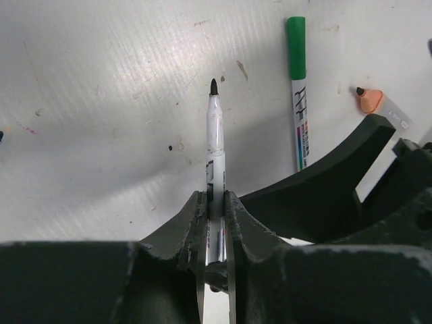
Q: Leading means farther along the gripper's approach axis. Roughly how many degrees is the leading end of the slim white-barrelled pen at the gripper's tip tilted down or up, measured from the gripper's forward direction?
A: up by 62°
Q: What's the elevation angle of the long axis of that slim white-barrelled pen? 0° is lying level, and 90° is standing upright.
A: 2°
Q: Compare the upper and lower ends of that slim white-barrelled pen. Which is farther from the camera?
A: the lower end
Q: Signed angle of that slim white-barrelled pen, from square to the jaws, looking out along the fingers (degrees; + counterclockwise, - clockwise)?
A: 1
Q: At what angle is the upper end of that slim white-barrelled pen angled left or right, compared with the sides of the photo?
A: left by 1°
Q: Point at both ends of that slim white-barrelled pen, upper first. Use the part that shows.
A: (214, 79) and (217, 264)
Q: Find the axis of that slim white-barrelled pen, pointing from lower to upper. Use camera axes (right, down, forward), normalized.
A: (-0.02, -0.93, -0.37)
